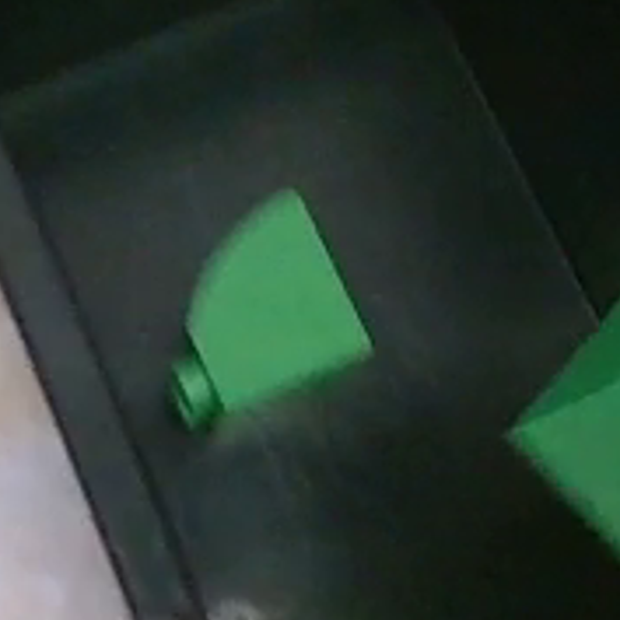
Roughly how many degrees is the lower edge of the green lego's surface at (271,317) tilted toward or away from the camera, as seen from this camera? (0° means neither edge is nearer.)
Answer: 14° toward
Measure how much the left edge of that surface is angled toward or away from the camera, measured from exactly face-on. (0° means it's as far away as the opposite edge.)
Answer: 7° toward
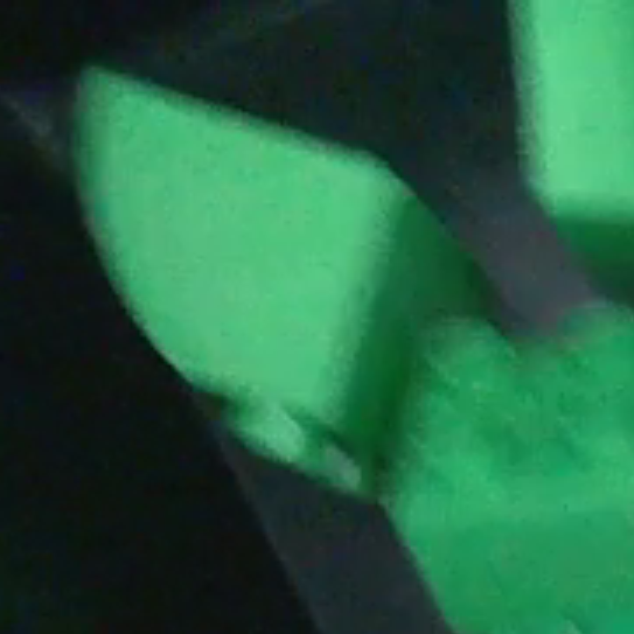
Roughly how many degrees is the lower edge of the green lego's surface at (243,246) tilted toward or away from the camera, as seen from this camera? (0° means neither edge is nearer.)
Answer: 20° toward
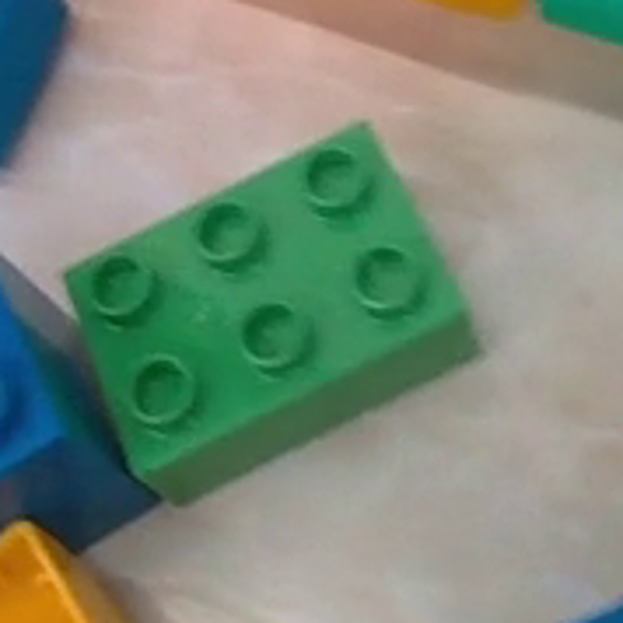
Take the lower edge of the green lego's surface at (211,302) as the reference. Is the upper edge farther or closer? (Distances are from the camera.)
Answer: farther
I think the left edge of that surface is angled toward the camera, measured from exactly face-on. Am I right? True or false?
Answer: false
